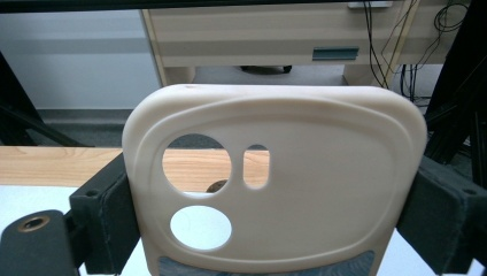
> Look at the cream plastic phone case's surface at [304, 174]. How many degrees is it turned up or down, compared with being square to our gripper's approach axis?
4° down
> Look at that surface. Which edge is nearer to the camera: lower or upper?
The upper edge
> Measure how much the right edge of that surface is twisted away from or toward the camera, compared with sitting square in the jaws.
0°
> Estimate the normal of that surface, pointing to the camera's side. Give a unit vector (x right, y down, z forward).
x=0.01, y=0.37, z=-0.93
